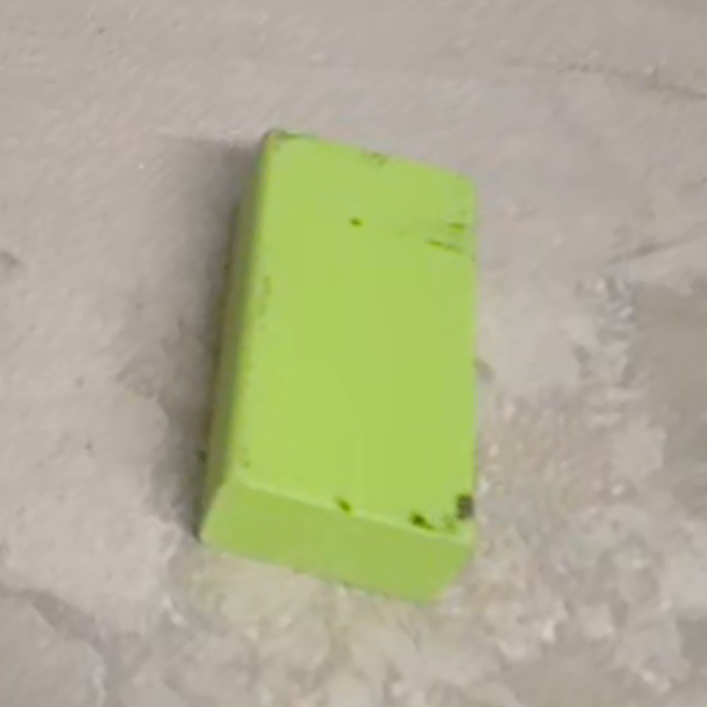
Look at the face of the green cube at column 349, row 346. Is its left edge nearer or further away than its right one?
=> nearer
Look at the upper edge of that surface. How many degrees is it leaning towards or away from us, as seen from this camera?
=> away by 39°
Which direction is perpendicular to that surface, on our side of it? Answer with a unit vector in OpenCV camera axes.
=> (0.24, -0.60, -0.76)
